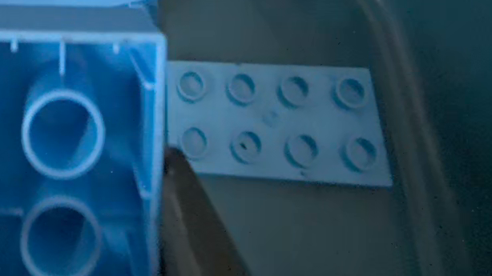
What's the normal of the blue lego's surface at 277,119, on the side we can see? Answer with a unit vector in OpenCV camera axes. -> x=0.15, y=-0.12, z=-0.98
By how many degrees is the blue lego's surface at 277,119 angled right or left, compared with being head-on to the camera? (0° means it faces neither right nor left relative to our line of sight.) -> Right by 11 degrees
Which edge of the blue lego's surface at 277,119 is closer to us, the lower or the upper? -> The lower edge
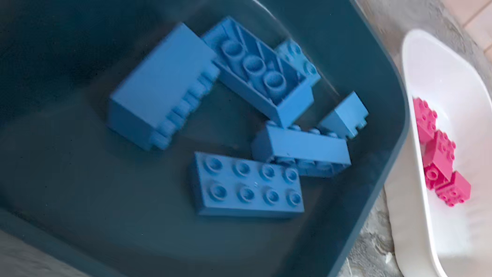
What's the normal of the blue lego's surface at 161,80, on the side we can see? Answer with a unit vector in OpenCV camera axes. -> x=0.35, y=-0.40, z=-0.85
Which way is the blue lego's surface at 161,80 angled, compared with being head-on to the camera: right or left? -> Right
